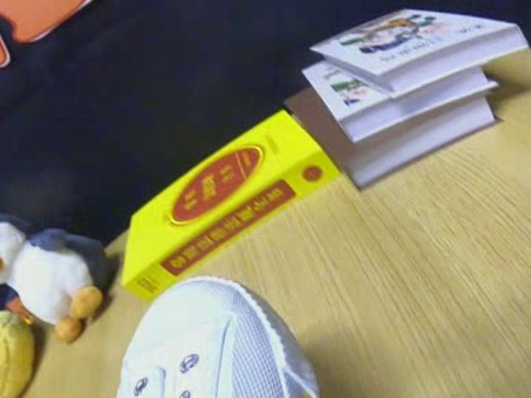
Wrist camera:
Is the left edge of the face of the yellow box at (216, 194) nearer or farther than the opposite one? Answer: Farther
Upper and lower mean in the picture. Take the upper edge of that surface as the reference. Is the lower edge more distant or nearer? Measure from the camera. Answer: Nearer
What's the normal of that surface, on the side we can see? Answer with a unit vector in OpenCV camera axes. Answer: (-0.58, -0.68, -0.46)
